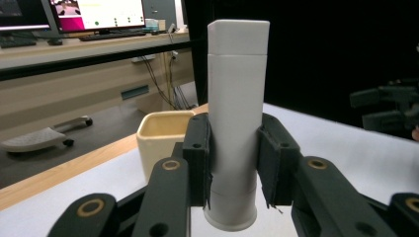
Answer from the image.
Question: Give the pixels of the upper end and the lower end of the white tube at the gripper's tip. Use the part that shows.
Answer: column 237, row 19 and column 231, row 230

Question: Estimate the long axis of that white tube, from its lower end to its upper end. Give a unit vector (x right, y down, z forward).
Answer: (0.00, -0.97, -0.25)

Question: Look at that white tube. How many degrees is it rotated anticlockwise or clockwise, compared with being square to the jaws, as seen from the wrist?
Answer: 0 deg

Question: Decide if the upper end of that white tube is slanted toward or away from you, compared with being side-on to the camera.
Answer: toward me

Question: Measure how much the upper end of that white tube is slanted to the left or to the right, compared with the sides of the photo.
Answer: 2 deg to the right

